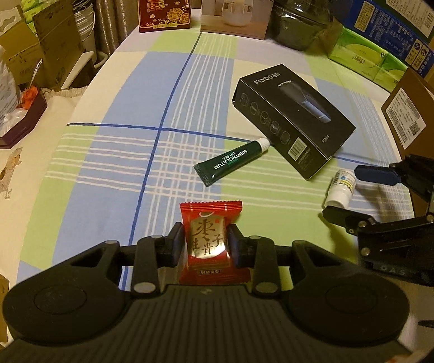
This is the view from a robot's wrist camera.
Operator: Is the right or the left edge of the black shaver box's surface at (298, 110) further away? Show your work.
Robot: Normal (right, down, forward): x=0.09, y=-0.42, z=-0.90
Result: Right.
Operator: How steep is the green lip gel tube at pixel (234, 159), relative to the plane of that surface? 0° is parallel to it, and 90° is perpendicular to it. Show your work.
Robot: Ends: right (269, 141); left (198, 177)
Axis, left to right (right, down, forward): x=0.85, y=-0.46, z=0.26
Other normal: x=0.09, y=-0.42, z=-0.90
Result: 2 degrees.
